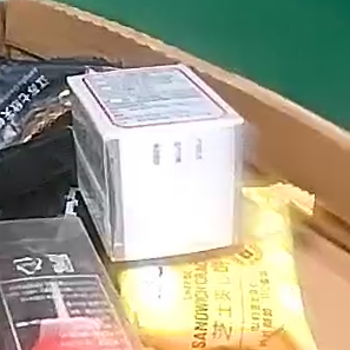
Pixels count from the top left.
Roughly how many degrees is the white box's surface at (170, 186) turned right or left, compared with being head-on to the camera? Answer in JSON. {"direction": "right", "degrees": 24}
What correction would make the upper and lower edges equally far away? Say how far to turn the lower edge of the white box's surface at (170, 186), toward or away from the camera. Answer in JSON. {"turn": "toward", "degrees": 17}
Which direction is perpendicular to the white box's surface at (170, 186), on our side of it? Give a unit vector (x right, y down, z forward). [0.40, 0.26, -0.88]
